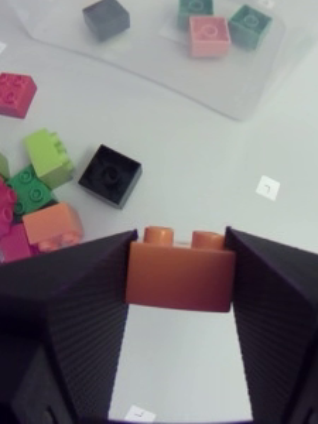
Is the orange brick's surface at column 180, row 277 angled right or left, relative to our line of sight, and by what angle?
Left by 5 deg
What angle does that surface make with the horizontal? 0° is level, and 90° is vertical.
18 deg
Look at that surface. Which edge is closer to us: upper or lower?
The upper edge
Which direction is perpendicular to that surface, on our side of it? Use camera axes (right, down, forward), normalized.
(-0.14, 0.09, -0.99)
